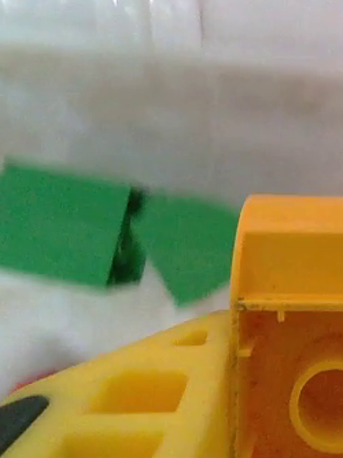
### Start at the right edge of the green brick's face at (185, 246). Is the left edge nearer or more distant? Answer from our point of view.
More distant

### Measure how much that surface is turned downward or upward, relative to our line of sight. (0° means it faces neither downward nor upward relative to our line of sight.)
Up by 2°

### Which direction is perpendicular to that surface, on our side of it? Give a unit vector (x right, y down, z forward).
[-0.27, -0.06, -0.96]

